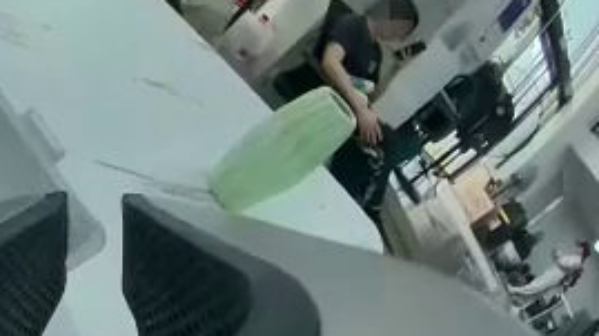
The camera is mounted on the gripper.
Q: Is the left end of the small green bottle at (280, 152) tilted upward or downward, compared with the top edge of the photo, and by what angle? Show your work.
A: Ends: left (215, 196); right (344, 102)
Result: Down by 36 degrees
